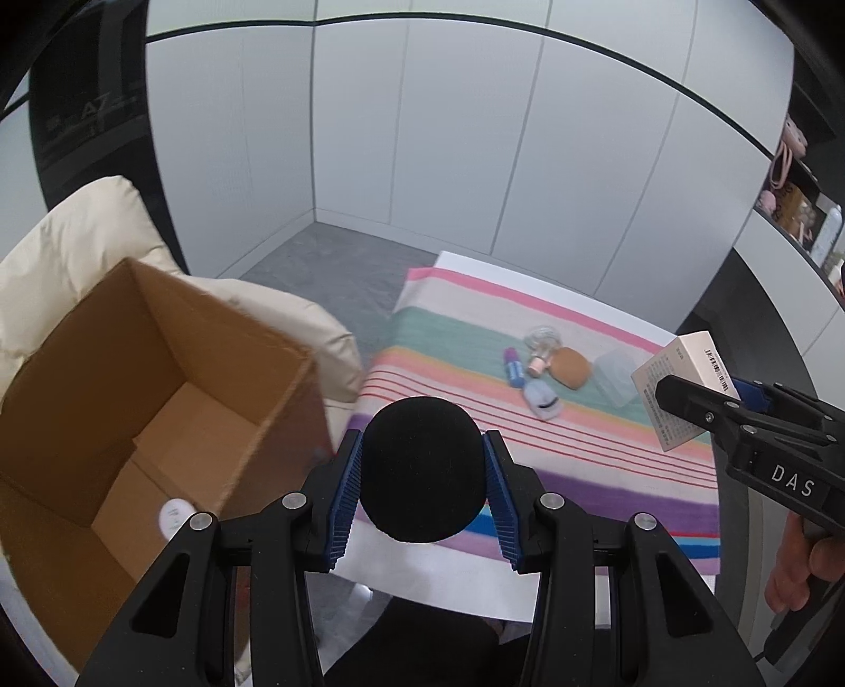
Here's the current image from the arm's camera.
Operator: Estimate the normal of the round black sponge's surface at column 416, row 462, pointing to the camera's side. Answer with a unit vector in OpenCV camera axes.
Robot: (0.08, -0.46, -0.88)
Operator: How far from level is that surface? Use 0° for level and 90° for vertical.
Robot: 14°
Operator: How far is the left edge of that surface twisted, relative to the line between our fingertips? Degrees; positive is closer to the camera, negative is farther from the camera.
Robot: 3
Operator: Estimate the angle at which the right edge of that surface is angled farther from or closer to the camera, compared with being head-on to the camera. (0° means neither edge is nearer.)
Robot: 3° farther
